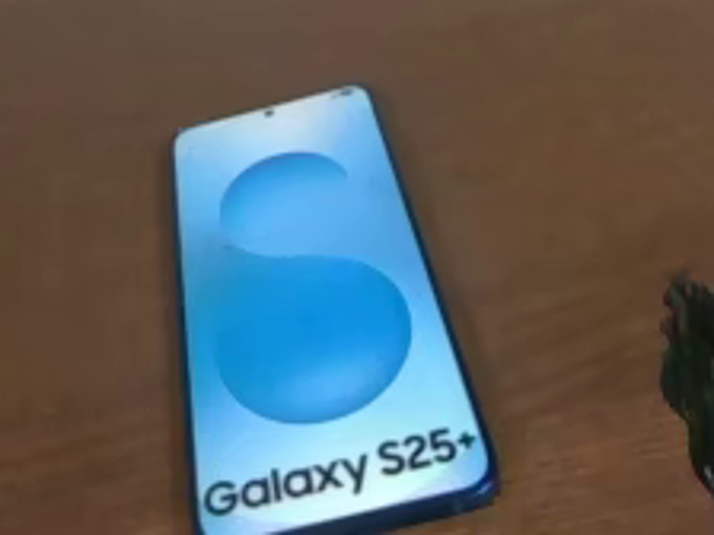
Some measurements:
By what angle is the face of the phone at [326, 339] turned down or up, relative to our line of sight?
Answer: 38° up
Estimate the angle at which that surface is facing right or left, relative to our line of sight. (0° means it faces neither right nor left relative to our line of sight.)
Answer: 13° left
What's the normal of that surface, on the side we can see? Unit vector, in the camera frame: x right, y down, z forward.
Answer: (-0.16, -0.65, -0.74)
